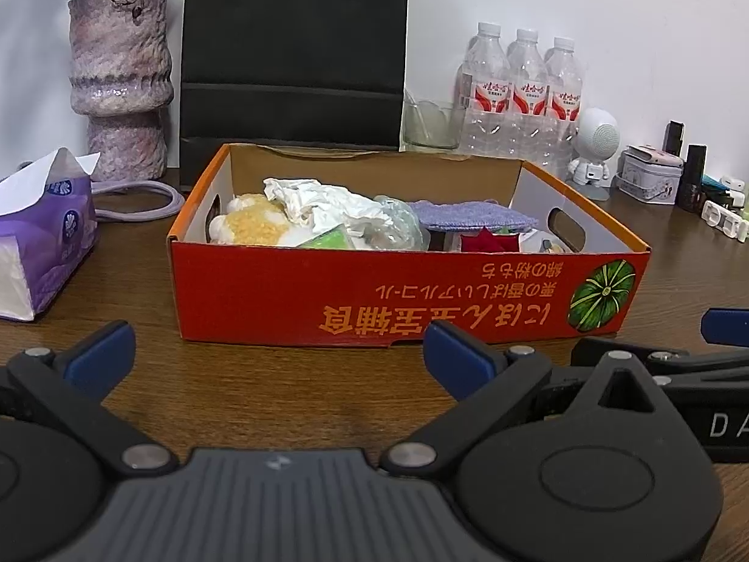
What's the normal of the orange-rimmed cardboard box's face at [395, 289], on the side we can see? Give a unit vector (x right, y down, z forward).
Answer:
[0.15, 0.56, -0.81]
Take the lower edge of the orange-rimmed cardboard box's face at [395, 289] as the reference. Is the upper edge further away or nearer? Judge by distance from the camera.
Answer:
Nearer.
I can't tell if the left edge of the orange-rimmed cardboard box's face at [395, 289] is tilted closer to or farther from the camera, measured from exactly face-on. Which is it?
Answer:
Closer.
